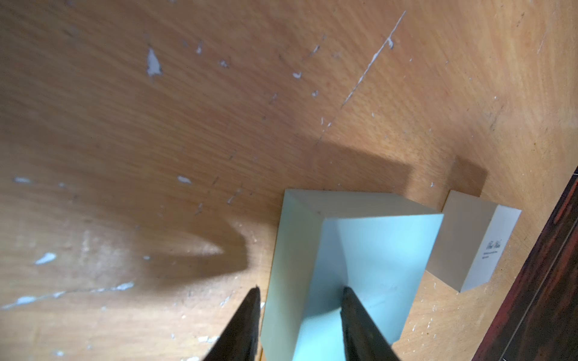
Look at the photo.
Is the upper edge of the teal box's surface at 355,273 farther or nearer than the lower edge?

nearer

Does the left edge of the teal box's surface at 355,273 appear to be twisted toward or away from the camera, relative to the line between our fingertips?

toward the camera

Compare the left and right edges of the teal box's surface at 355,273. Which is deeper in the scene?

the right edge

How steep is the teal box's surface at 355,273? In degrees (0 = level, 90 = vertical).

2 deg

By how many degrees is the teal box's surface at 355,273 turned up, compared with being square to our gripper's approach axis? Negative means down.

9

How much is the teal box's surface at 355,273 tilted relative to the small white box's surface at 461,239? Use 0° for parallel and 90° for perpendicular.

85 deg

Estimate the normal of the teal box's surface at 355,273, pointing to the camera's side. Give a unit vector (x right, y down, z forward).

x=0.44, y=0.27, z=-0.86

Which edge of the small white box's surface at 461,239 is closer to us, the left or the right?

the right edge

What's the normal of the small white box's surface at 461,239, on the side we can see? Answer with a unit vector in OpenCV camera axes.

x=-0.83, y=-0.09, z=-0.55

